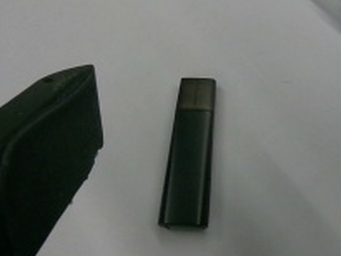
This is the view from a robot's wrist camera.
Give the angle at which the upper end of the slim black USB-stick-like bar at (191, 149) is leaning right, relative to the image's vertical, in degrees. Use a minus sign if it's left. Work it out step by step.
Ends: upper (199, 77); lower (183, 228)
Result: 6

